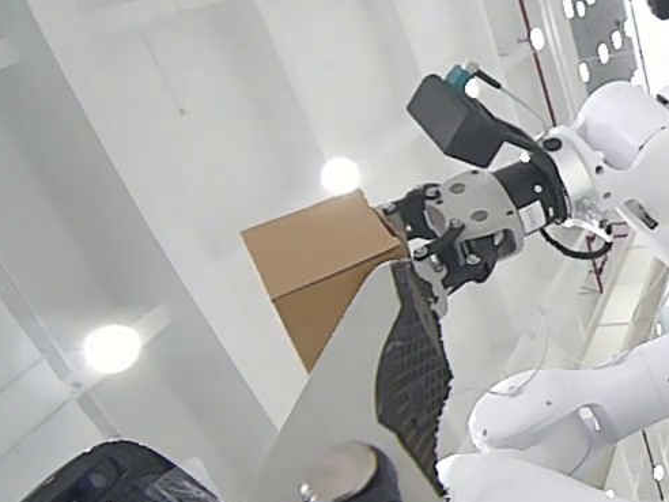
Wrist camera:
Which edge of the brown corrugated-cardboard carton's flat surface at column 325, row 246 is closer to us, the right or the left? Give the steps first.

Normal (right, down, forward): x=-0.32, y=-0.76, z=-0.57
Result: the right edge

